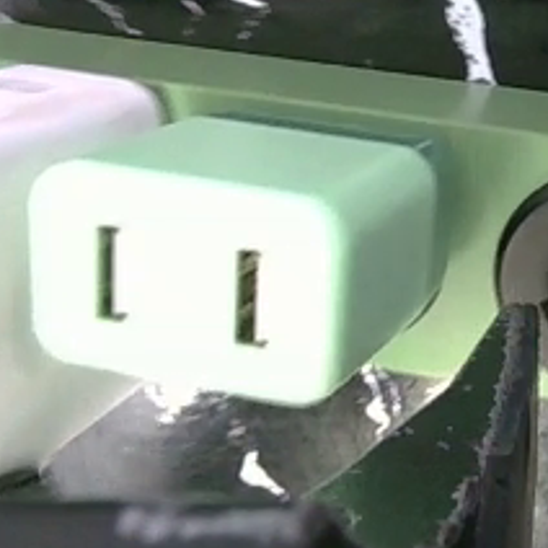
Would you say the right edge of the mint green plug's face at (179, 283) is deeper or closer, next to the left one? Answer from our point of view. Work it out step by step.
Normal (right, down, forward): x=-0.42, y=0.24, z=-0.87
Result: Closer
